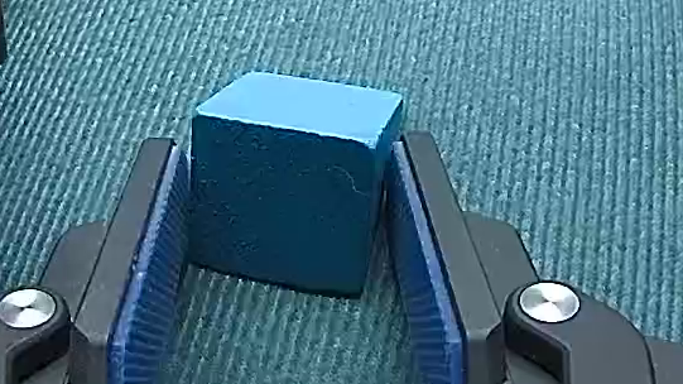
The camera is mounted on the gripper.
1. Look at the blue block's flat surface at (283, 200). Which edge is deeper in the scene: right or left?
Left.
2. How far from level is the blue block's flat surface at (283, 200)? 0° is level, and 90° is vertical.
47°.
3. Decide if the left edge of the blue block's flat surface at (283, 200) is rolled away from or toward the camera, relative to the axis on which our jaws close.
Away.
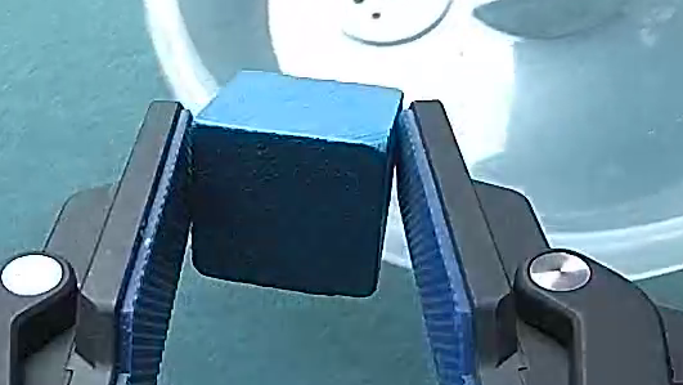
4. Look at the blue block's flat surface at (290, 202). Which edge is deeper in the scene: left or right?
Left.
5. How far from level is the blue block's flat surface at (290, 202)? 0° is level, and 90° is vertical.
61°.
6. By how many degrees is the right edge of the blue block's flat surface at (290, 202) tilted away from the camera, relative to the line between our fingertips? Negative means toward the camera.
-8
